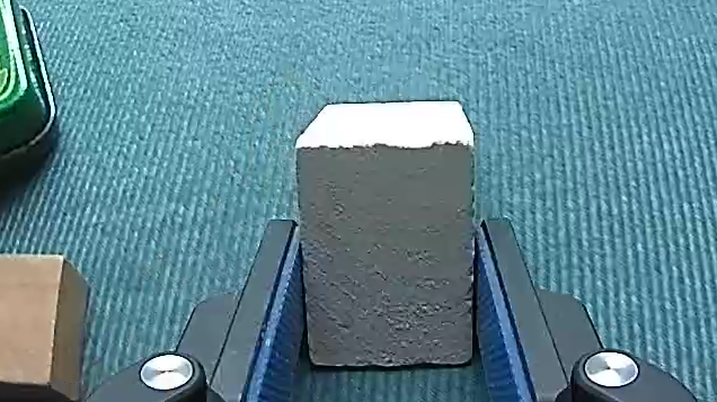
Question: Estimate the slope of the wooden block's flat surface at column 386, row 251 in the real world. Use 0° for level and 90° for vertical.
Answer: 50°

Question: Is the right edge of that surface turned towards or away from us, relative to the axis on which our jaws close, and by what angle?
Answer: towards by 2°

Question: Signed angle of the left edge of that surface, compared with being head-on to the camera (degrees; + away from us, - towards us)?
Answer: 3

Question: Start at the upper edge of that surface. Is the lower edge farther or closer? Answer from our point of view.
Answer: farther

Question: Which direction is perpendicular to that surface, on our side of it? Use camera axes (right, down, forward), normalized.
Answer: [-0.08, 0.35, -0.93]

